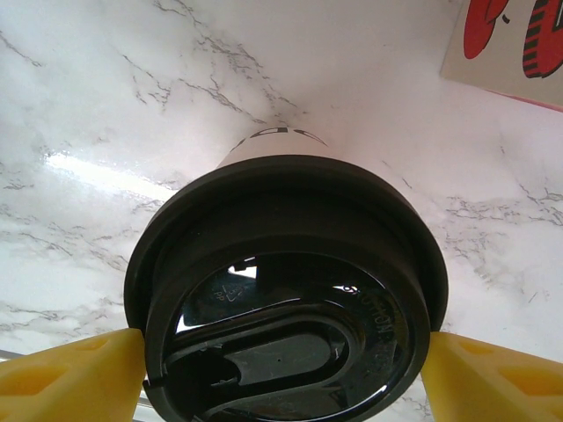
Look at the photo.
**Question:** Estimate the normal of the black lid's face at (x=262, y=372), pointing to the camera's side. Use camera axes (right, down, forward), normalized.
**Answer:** x=0.04, y=0.41, z=-0.91

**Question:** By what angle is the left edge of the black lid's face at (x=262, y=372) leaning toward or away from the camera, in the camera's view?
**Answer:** 0 deg.

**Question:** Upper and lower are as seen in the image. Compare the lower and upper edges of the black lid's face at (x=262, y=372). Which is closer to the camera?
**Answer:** Upper.

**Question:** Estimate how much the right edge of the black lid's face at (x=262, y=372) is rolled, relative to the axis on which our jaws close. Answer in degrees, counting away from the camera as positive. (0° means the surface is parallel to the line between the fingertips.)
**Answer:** 3

